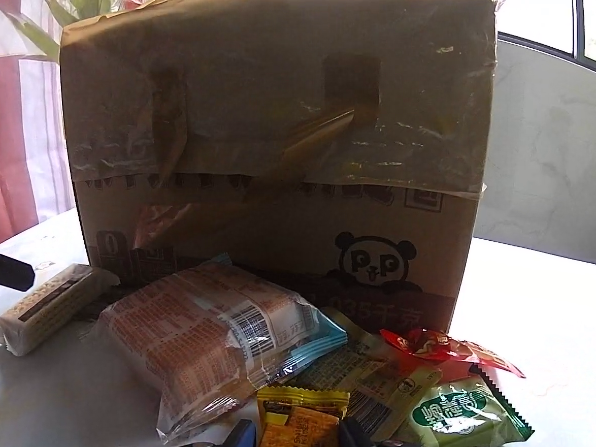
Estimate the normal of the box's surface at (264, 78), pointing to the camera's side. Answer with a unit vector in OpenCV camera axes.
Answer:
(-0.31, 0.33, -0.89)
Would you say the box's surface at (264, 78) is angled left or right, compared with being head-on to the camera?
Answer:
Left.
